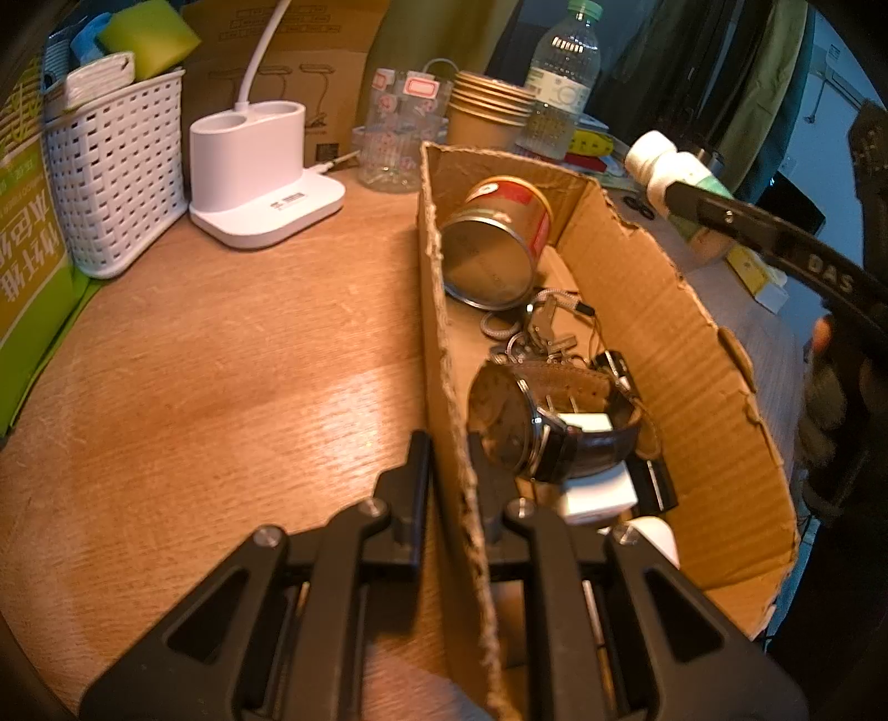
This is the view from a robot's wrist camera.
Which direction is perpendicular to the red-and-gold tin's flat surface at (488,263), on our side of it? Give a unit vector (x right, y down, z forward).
[-0.27, 0.75, -0.61]

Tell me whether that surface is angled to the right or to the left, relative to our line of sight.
Left

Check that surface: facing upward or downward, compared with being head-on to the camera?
Down

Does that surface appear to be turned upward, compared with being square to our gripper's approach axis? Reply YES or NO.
NO

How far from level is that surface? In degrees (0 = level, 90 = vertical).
87 deg

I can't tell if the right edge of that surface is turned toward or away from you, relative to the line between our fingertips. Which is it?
Toward

